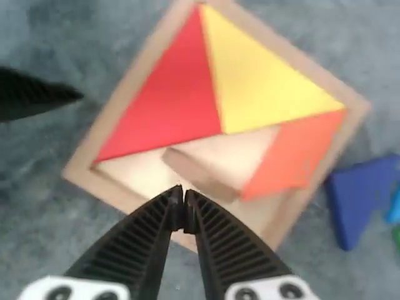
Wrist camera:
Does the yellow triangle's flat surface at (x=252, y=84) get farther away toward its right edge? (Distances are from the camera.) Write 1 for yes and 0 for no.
1

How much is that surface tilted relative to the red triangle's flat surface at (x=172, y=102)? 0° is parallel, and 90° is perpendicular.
1°.

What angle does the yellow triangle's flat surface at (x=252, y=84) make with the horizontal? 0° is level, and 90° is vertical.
1°.

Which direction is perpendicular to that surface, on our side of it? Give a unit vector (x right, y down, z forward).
(0.10, 0.06, -0.99)

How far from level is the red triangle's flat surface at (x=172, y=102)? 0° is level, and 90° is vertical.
2°.

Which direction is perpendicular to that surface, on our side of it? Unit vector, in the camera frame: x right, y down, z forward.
(0.08, 0.06, -0.99)

